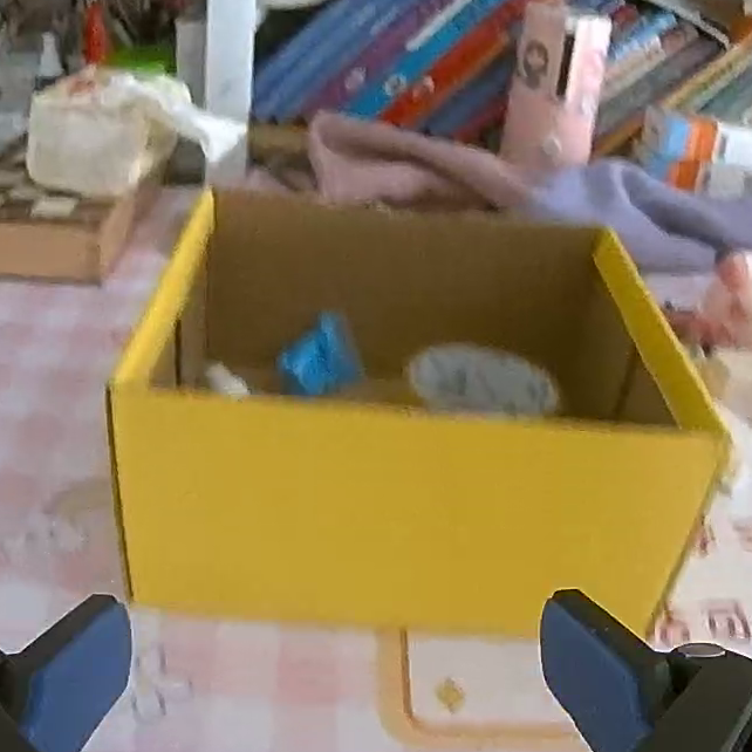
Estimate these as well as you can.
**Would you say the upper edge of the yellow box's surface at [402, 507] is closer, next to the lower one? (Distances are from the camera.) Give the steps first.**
Normal (right, down, forward): (0.01, 0.54, -0.84)
Result: yes

